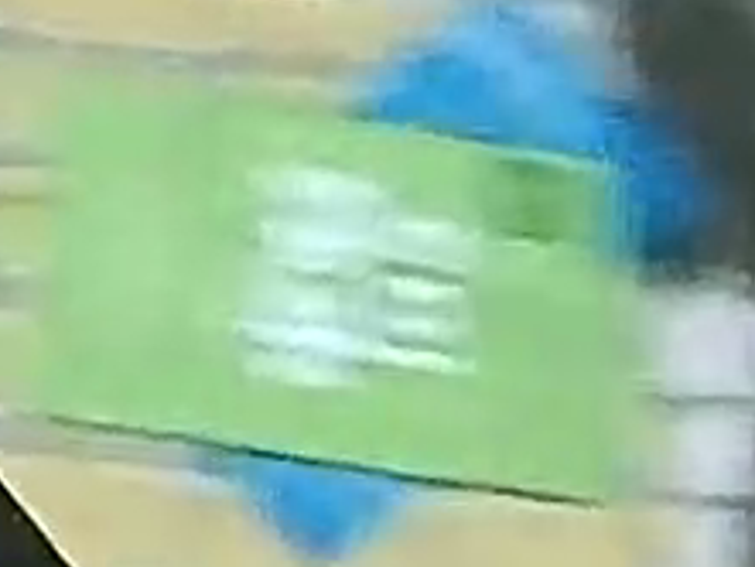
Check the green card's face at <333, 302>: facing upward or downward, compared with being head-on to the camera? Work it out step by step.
Normal (right, down, forward): x=0.34, y=-0.43, z=-0.84
Result: Up
